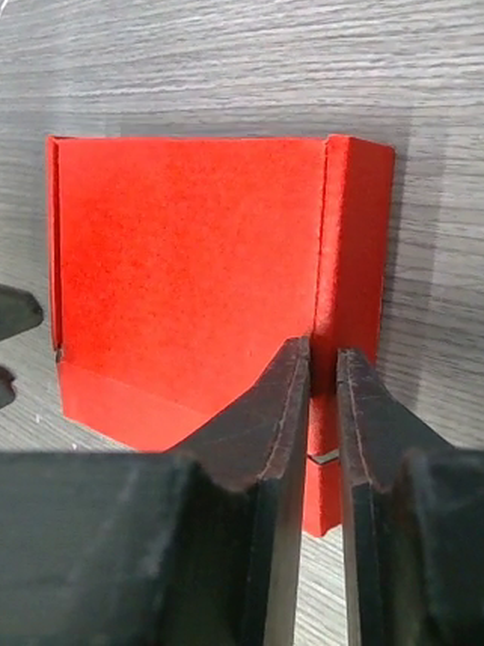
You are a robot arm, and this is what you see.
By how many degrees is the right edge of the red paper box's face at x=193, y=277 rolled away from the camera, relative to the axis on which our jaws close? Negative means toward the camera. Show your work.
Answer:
Normal (right, down, forward): x=-0.69, y=0.15, z=-0.70
Line between the fingertips: x=0.99, y=0.01, z=-0.15
Result: -35
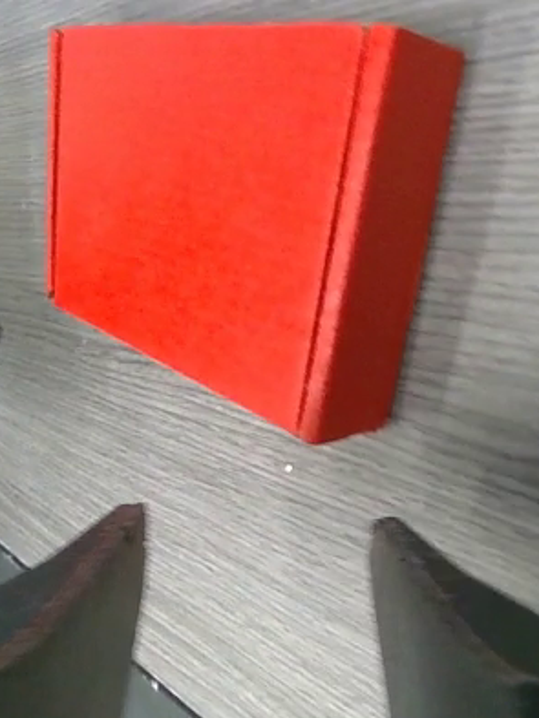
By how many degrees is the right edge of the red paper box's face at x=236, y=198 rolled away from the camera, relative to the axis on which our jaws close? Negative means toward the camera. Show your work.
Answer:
Normal (right, down, forward): x=-0.73, y=0.10, z=-0.67
Line between the fingertips: x=1.00, y=0.01, z=0.00
Result: -47
